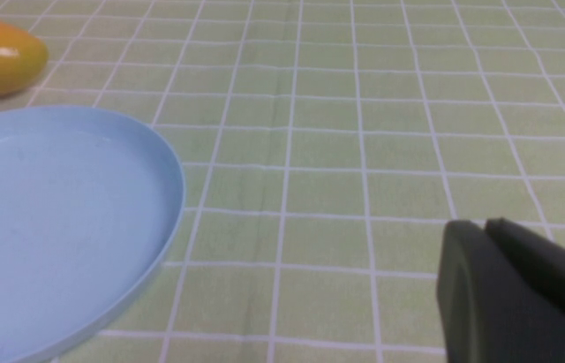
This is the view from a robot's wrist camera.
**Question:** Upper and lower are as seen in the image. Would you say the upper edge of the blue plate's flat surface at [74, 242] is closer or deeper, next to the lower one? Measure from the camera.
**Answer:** Deeper.

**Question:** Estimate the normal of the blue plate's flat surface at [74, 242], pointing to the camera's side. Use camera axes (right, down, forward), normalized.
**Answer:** x=-0.01, y=-0.73, z=-0.69

